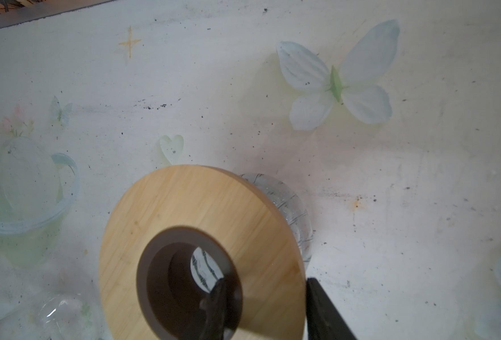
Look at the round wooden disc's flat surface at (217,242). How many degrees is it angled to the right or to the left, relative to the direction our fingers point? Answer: 16 deg left.
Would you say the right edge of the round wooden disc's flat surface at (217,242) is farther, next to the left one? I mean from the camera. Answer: No.
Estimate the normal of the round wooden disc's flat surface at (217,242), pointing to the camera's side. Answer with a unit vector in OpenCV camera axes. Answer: x=-0.33, y=-0.02, z=-0.94
